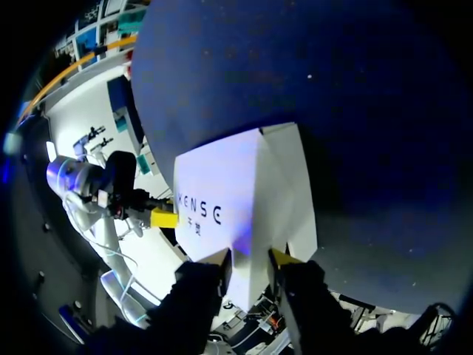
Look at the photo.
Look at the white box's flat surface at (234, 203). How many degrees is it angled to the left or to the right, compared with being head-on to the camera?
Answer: To the left by 55 deg
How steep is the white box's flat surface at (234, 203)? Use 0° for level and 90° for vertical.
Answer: 27 deg
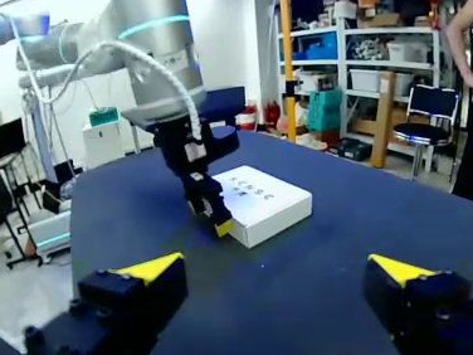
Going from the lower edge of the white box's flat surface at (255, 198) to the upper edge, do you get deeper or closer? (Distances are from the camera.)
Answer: Deeper
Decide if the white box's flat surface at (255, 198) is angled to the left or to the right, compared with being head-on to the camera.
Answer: To the left
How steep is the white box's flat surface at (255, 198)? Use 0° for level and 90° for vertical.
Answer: 2 deg
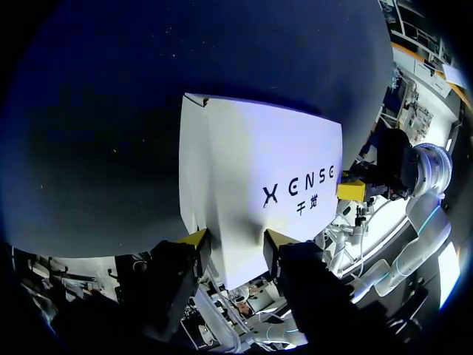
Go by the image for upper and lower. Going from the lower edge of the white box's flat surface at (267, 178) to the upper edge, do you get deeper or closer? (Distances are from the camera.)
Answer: Closer
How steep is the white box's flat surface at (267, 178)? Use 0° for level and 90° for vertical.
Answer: 26 deg
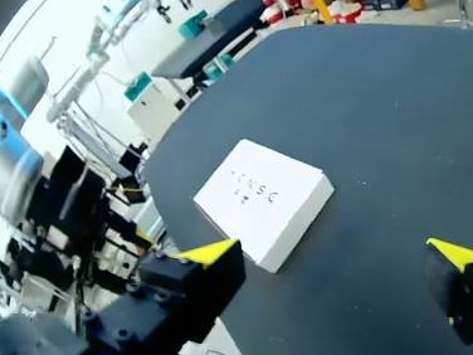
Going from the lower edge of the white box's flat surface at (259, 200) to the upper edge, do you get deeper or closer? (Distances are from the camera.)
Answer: Deeper
